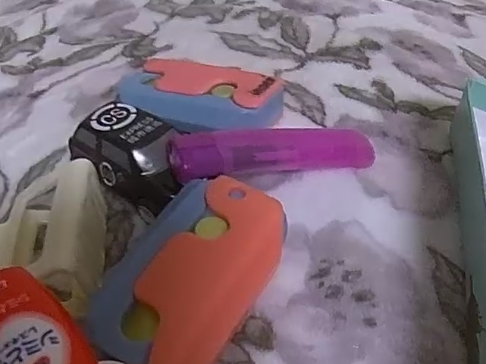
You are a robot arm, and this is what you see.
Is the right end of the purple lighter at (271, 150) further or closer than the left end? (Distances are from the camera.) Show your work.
Ends: right (374, 151); left (167, 159)
Axis, left to right (right, down, forward): x=0.90, y=-0.08, z=0.43
Result: Further.

